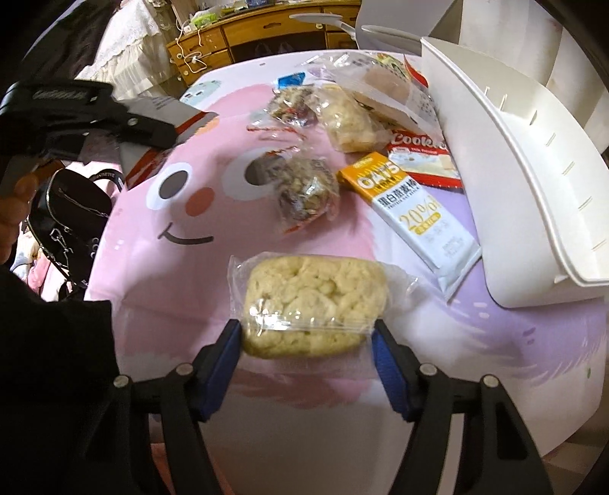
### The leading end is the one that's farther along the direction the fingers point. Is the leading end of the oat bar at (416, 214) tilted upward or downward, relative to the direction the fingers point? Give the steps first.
Ends: left (351, 157); right (472, 277)
Axis, right to left (right, down, forward): [-0.58, -0.71, 0.40]
Fingers: [0.00, -0.19, 0.98]
Result: Up

